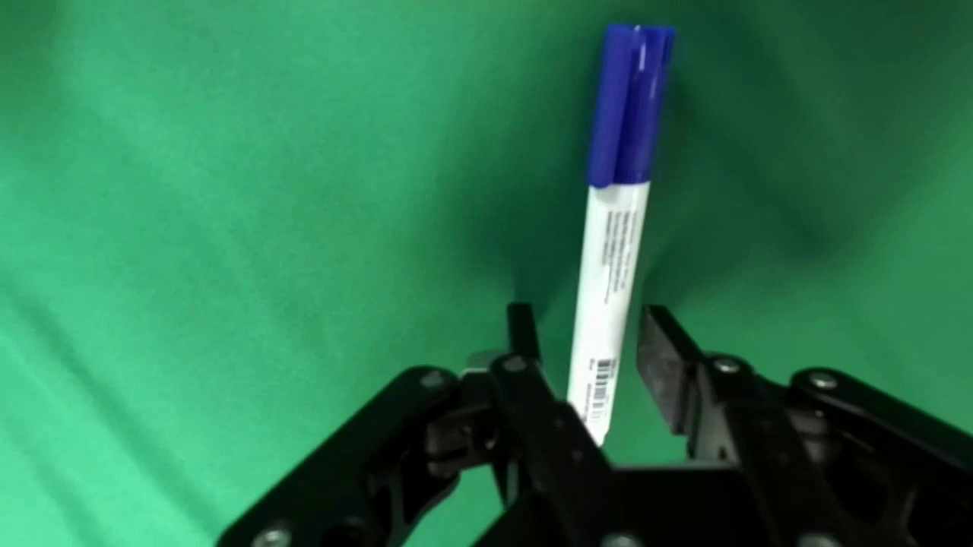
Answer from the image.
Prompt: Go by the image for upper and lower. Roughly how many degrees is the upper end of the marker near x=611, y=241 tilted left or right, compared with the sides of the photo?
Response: 8 degrees right.

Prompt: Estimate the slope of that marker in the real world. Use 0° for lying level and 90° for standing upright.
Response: 0 degrees.

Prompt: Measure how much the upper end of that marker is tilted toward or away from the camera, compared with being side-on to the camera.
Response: 28 degrees toward.

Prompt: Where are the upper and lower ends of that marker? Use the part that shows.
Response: x=640, y=25 and x=584, y=442

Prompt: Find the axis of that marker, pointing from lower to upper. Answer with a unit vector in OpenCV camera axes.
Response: (0.02, -0.88, -0.48)

